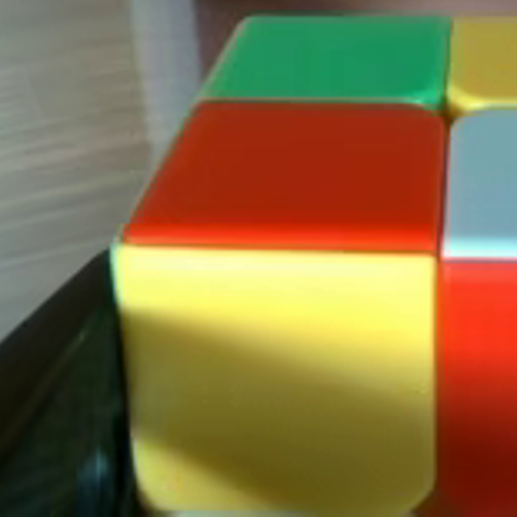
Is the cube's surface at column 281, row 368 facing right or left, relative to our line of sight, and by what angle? 11° left.
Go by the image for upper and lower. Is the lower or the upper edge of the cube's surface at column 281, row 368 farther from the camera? Lower.
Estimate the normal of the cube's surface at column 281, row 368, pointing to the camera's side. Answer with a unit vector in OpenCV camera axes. [-0.17, 0.55, -0.82]
